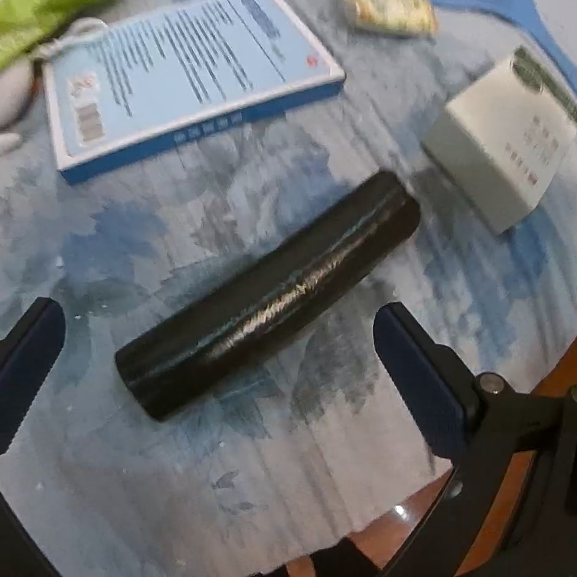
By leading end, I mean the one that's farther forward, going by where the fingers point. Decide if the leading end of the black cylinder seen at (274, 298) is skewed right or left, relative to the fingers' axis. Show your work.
Ends: right (406, 186); left (132, 397)
Axis, left to right (right, down, forward): x=0.77, y=-0.60, z=0.22
Fingers: x=-0.19, y=-0.49, z=0.85
Result: Right
